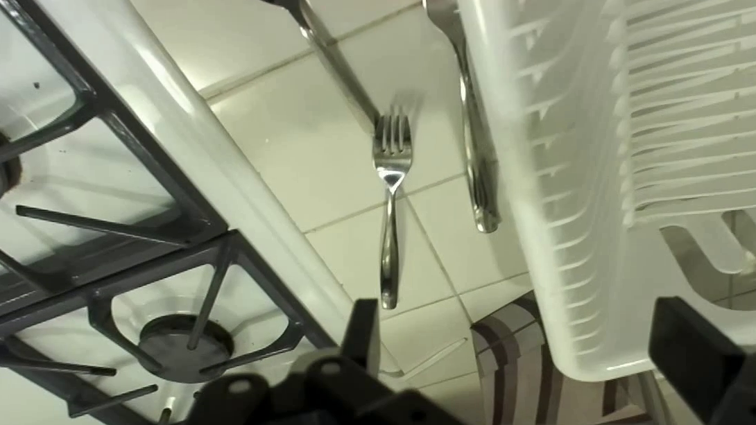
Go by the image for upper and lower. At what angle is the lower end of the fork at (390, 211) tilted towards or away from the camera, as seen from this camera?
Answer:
38 degrees away
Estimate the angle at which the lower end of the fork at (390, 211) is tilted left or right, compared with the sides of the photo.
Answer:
1 degree left
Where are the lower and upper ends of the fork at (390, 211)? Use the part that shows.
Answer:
(388, 309) and (393, 110)
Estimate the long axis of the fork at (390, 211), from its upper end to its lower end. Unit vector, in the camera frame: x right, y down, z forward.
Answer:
(-0.01, 0.81, 0.59)
